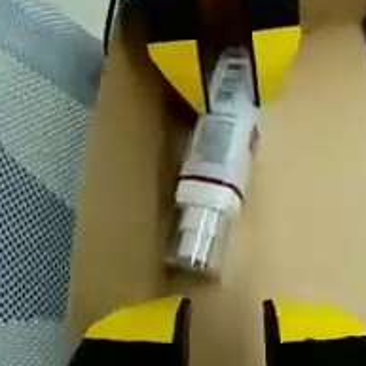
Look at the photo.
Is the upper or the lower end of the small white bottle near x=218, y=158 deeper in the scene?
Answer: Upper
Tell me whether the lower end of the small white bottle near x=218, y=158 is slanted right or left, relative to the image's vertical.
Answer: Left
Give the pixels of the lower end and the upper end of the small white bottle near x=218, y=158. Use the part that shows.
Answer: x=191, y=273 and x=244, y=44
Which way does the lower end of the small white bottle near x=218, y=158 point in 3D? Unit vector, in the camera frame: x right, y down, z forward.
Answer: x=-0.24, y=0.94, z=-0.23
